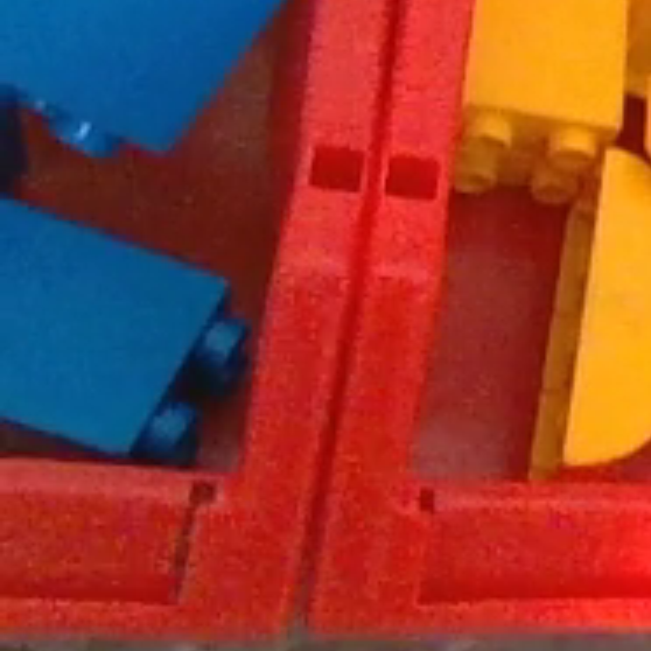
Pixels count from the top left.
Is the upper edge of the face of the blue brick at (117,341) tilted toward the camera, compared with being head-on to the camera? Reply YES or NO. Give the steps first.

Normal (right, down, forward): (0.04, -0.32, -0.95)
Result: NO

